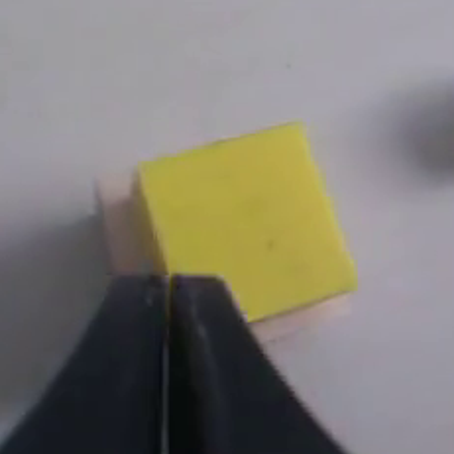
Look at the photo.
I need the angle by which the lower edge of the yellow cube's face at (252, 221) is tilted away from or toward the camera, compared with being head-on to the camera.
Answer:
Toward the camera by 10 degrees.
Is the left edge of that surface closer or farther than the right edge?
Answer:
Closer.
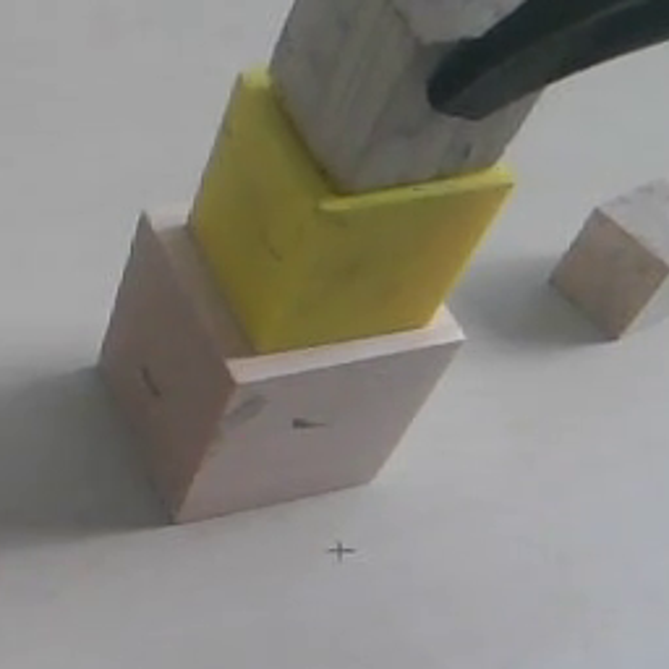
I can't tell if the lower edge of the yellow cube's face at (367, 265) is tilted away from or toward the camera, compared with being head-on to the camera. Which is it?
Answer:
Away from the camera.
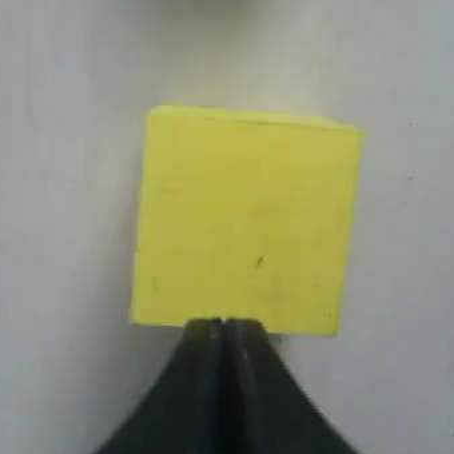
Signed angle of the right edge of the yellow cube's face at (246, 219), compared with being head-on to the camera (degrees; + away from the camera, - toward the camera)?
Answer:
3
